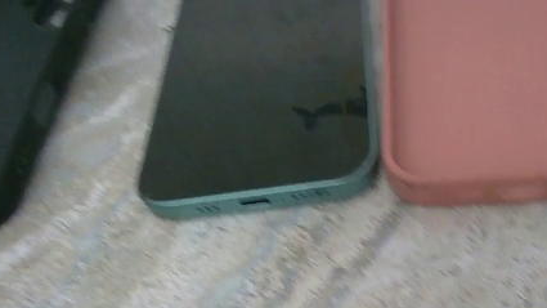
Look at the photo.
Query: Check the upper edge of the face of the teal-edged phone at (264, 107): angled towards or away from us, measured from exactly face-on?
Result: Away
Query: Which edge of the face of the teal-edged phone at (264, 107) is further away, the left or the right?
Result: Left
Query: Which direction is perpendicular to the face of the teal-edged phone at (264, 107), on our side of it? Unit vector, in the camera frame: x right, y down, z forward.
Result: (-0.27, -0.71, -0.65)
